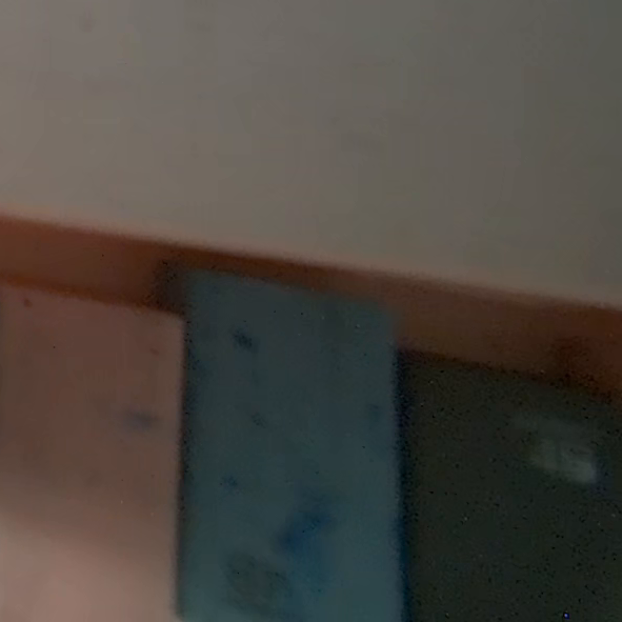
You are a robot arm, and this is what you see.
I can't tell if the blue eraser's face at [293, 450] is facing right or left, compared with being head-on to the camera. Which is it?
right
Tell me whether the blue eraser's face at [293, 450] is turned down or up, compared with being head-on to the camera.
down
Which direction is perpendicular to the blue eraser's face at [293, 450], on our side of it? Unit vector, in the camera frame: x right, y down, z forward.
x=0.51, y=0.16, z=-0.85
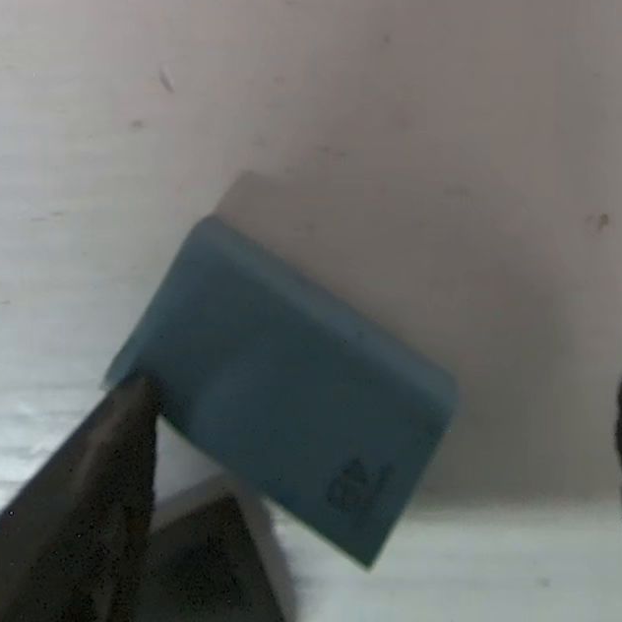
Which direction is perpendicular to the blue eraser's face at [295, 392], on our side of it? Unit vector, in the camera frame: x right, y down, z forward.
x=-0.08, y=0.34, z=-0.94
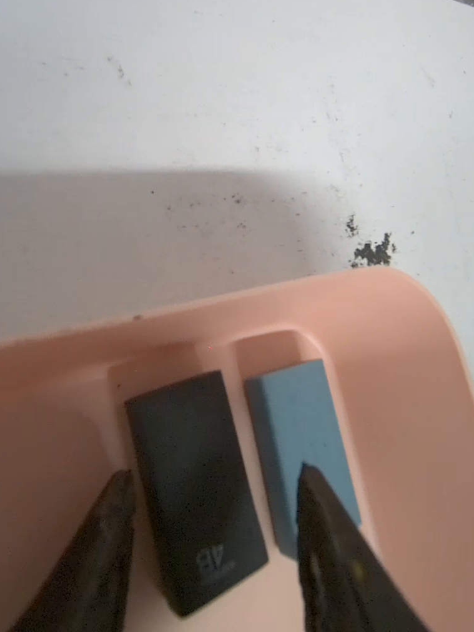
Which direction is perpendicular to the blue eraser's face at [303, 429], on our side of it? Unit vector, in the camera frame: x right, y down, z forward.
x=0.52, y=-0.17, z=-0.84
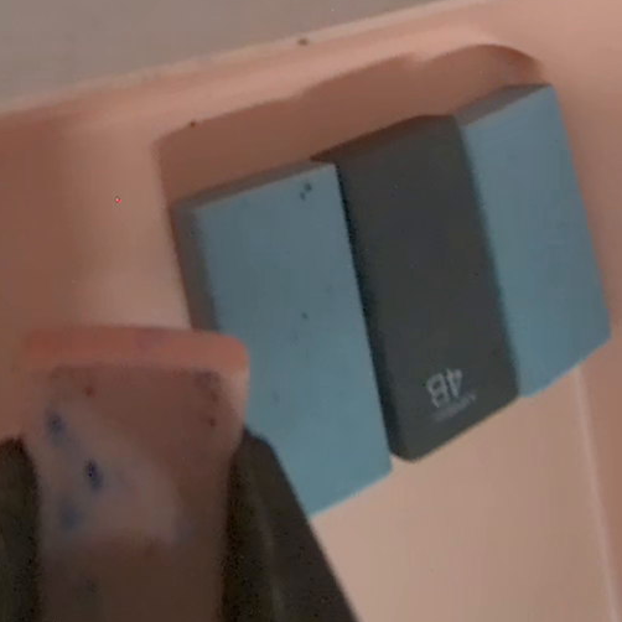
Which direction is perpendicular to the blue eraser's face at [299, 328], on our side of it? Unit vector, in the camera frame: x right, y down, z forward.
x=0.57, y=0.21, z=-0.79
